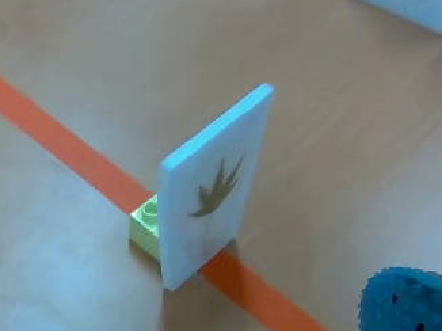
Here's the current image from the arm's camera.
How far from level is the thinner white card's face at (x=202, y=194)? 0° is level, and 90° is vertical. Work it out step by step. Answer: Normal (right, down, forward): [0.76, 0.51, -0.41]
Up: [0.19, -0.64, -0.75]
Result: 83°
